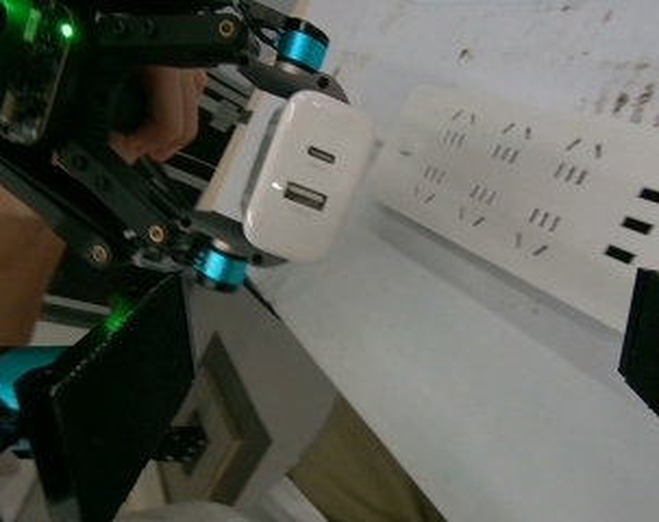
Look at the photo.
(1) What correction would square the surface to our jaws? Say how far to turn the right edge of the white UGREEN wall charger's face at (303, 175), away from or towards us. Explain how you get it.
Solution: Normal (right, down, forward): x=0.03, y=0.19, z=-0.98
Line between the fingertips: x=1.00, y=0.01, z=-0.05
Result: turn it 5° towards us
